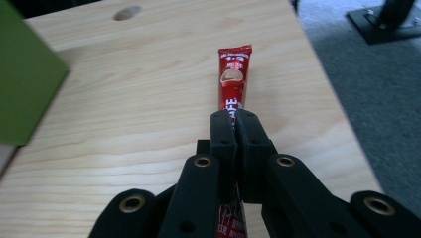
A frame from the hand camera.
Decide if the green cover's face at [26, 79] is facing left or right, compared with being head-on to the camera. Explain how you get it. Normal (right, down, forward): x=0.98, y=-0.16, z=-0.15
Result: right
